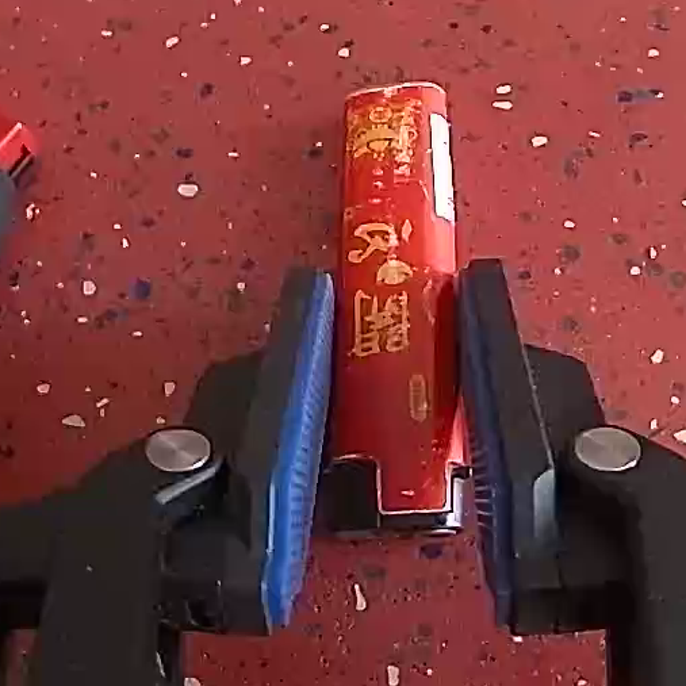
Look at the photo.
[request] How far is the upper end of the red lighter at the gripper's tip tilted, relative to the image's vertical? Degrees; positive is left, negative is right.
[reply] 0
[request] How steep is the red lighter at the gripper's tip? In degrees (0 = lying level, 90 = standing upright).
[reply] 2 deg
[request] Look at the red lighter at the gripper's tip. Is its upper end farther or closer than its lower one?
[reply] farther
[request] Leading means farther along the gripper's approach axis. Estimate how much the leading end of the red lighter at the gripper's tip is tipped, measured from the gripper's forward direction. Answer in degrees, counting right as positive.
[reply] 0
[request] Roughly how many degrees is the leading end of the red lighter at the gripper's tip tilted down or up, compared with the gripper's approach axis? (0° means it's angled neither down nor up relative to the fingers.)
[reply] 34 deg up
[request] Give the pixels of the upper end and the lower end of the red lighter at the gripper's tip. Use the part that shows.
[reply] x=397, y=83 and x=393, y=533
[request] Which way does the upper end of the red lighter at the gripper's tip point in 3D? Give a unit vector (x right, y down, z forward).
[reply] [0.04, -0.92, 0.39]
